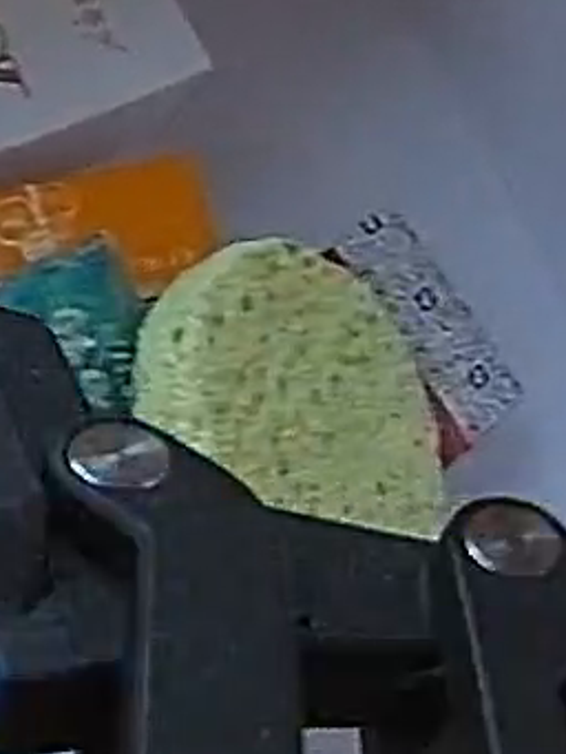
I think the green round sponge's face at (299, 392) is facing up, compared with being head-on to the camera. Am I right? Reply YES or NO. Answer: YES
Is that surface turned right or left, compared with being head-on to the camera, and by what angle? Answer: Right by 49 deg.
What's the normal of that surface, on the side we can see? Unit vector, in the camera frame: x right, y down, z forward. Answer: x=0.72, y=-0.24, z=-0.65
